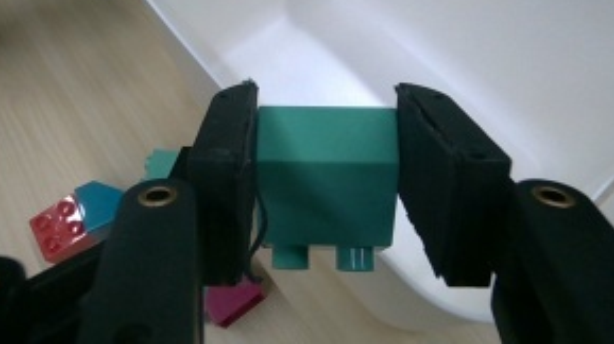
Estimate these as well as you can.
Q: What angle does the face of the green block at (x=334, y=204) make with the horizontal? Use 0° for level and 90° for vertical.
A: 47 deg
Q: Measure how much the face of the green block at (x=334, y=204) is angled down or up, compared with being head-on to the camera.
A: 30 deg down
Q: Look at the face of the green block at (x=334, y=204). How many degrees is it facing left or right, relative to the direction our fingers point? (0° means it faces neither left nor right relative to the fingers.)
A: 4 deg left
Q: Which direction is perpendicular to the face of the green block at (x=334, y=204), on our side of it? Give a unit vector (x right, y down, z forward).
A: (-0.02, 0.44, -0.90)
